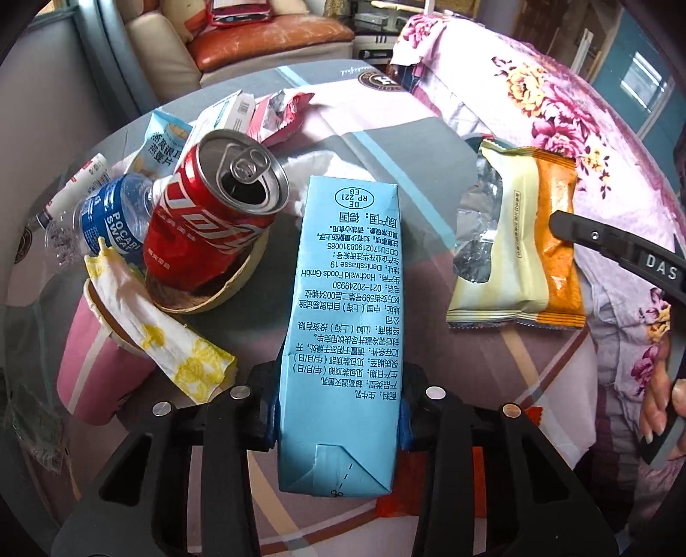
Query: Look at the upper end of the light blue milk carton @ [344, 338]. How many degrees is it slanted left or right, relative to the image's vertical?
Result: 3 degrees right.
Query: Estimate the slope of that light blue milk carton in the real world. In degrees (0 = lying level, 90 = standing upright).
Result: 5 degrees.
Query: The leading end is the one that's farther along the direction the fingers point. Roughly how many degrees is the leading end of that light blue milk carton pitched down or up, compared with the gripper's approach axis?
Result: 57 degrees up.
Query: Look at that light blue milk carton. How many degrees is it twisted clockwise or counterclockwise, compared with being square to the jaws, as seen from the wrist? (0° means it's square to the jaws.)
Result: 4 degrees clockwise.
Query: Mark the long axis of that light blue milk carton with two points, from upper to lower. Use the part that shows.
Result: [352, 177] and [333, 497]
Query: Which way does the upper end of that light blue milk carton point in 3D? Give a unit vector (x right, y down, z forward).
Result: x=0.05, y=-0.95, z=0.30
